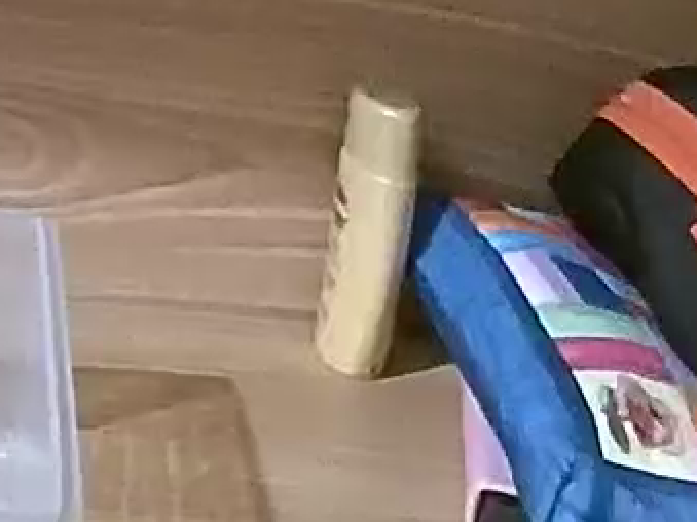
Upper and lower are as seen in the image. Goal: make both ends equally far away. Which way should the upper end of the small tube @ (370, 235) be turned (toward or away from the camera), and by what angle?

turn it 20° away from the camera

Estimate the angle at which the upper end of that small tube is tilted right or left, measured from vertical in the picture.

7° right

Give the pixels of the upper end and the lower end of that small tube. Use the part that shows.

(386, 92) and (348, 378)

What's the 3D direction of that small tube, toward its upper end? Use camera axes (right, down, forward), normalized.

[0.15, -0.92, -0.36]

